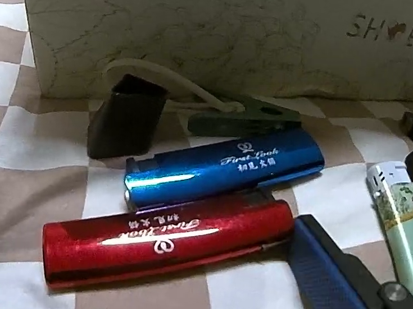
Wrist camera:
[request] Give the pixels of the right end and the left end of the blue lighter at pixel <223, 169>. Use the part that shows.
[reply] <321, 146> and <124, 188>
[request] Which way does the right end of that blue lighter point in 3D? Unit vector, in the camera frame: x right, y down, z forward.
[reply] x=0.92, y=-0.17, z=0.36
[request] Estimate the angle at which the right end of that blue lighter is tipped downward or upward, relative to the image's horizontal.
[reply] up by 12 deg
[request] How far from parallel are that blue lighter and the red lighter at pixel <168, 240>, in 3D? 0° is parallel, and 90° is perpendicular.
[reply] 1 deg
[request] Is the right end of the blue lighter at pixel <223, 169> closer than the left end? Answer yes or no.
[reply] no
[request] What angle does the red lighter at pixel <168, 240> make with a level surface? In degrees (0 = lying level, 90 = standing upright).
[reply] 0 deg
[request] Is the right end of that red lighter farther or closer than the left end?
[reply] farther
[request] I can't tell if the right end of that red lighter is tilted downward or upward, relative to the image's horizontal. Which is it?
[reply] up
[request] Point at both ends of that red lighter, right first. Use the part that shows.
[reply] <291, 209> and <42, 260>
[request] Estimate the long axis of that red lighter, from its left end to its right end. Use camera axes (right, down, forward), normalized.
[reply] x=0.93, y=-0.16, z=0.34
